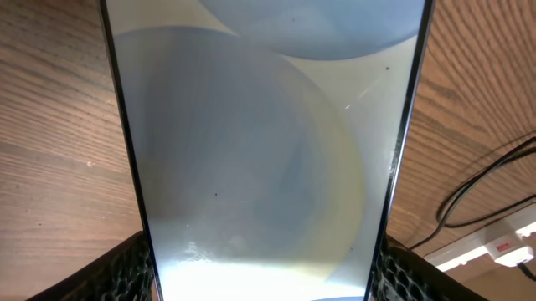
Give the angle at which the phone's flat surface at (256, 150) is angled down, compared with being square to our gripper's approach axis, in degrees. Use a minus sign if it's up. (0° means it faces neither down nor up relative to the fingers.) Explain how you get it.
Normal (right, down, forward): x=-0.03, y=0.37, z=-0.93
Fingers: x=0.01, y=-0.44, z=0.90
Result: -5

